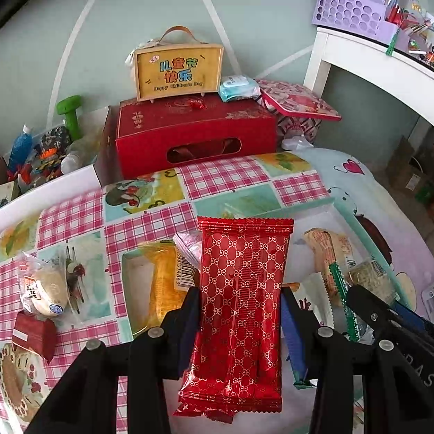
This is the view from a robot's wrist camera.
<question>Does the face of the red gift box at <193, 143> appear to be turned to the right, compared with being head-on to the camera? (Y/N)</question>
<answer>Y</answer>
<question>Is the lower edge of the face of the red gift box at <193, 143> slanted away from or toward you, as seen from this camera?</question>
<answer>Away.</answer>
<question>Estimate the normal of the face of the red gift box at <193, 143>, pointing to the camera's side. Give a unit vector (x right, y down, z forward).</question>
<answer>[0.34, 0.44, -0.83]</answer>
